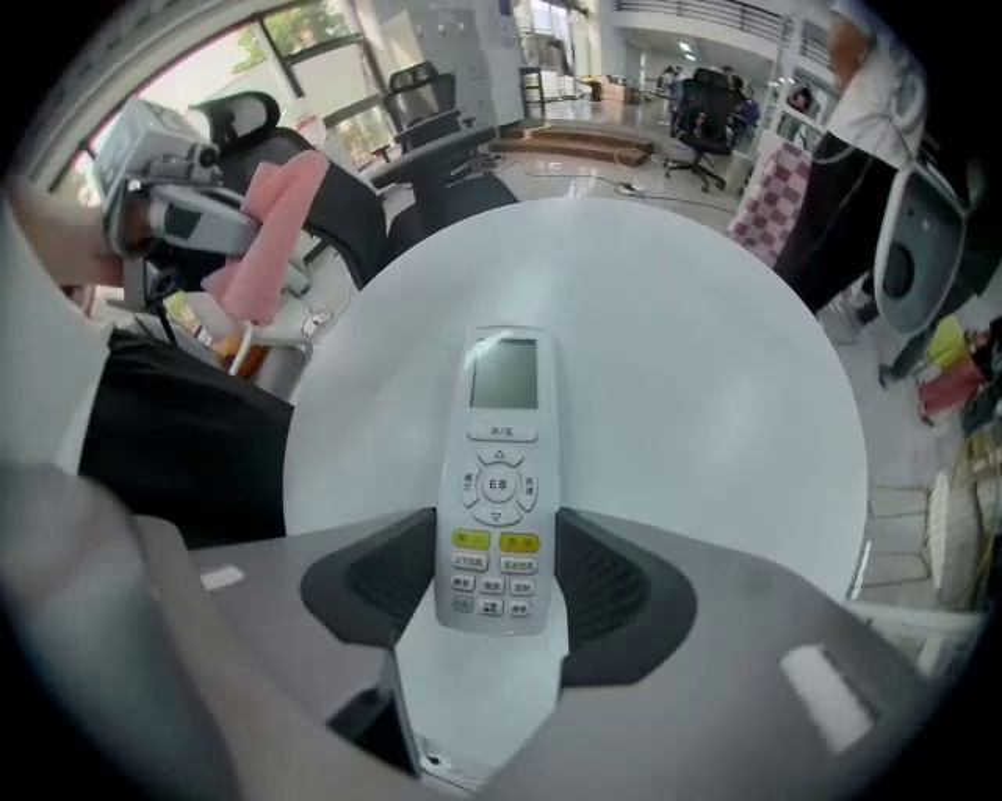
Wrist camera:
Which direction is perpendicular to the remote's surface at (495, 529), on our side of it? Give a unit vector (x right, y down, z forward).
[-0.07, -0.42, -0.91]

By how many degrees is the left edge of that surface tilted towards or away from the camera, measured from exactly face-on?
5° away from the camera

